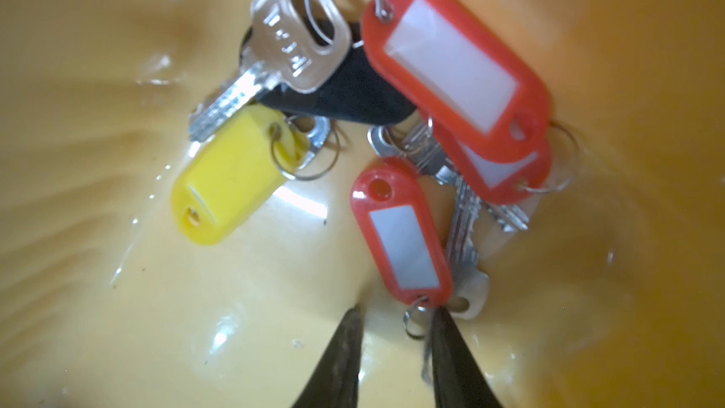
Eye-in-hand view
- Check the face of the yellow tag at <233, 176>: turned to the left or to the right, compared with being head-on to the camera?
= left
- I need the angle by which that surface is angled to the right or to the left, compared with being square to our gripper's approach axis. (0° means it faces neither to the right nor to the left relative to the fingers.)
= 2 deg right
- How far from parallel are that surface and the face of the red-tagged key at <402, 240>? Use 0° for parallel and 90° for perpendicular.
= 7 deg
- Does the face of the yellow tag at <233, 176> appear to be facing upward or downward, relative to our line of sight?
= down
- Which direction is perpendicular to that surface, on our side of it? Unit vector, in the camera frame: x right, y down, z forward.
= (-0.08, 0.47, -0.88)
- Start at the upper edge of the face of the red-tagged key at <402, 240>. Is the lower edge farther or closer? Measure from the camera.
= farther
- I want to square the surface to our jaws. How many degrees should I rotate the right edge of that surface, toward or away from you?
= turn it 5 deg away from me
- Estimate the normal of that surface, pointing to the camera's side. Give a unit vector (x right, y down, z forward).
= (-0.20, 0.49, -0.85)
